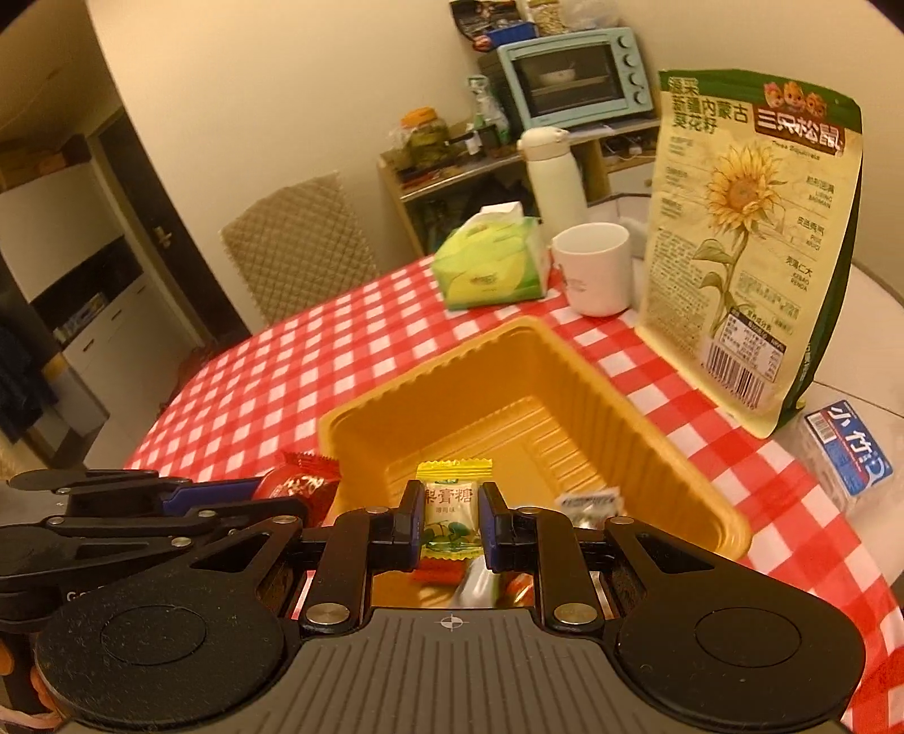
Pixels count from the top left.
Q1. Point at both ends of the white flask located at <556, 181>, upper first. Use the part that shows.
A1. <540, 126> and <570, 236>

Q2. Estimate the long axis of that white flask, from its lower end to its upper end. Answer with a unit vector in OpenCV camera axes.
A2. (-0.33, -0.80, -0.51)

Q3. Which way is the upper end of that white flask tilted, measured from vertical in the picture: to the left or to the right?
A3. To the left

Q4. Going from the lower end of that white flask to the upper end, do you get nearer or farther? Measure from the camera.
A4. Nearer

